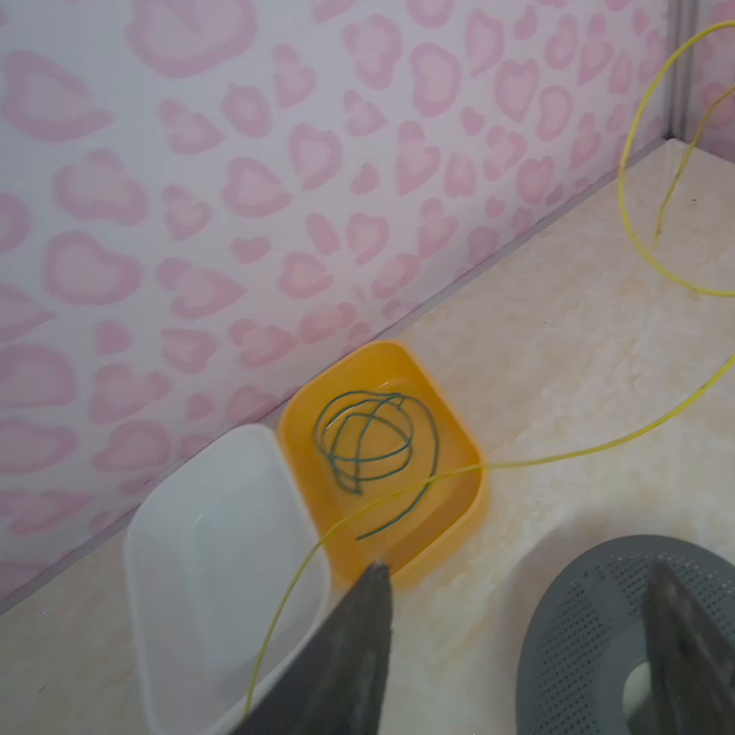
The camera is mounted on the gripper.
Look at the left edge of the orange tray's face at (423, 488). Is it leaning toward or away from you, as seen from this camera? away from me
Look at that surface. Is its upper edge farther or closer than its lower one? farther
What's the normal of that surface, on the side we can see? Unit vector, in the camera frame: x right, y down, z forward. (-0.41, -0.54, -0.73)
